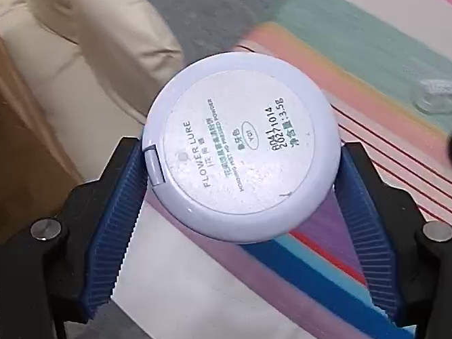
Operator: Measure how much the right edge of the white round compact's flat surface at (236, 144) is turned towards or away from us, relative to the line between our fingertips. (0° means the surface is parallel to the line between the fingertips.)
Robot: Towards by 2°
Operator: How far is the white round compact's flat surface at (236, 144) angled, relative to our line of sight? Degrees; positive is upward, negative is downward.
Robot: 14
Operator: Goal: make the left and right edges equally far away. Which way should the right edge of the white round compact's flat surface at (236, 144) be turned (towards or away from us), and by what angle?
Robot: Turn it away from us by 2°
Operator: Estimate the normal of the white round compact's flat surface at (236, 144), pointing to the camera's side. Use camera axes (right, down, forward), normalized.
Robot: x=-0.05, y=-0.19, z=-0.98
